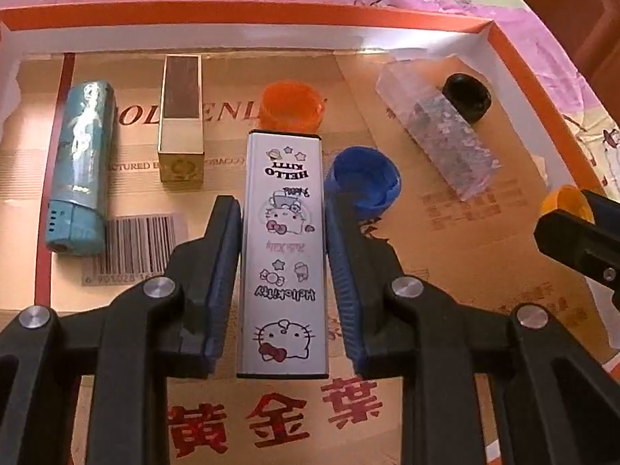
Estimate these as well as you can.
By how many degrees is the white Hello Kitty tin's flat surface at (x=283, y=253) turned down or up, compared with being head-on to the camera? 17 degrees up
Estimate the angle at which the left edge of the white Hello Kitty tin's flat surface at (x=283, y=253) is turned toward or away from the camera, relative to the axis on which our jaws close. 8 degrees toward
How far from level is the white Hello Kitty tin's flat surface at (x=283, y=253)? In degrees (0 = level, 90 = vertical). 6 degrees
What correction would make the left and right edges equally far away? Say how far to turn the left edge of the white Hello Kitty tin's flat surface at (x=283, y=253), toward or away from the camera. turn it 9 degrees away from the camera
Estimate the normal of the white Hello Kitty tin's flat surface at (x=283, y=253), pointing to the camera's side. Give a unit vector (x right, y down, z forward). (0.20, -0.34, -0.92)
